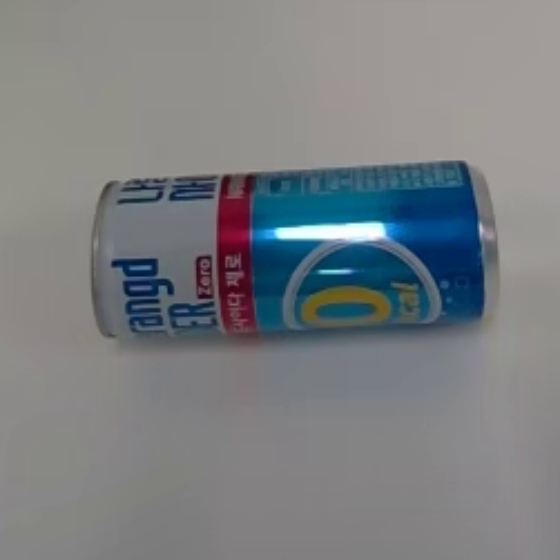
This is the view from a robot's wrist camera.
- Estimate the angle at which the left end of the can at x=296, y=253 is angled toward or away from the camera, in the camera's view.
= Away by 4°.
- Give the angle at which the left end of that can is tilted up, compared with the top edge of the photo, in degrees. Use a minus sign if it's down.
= -2
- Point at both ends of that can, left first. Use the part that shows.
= x=93, y=261 and x=497, y=244
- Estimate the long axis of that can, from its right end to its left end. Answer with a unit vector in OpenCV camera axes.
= (-1.00, 0.03, 0.08)
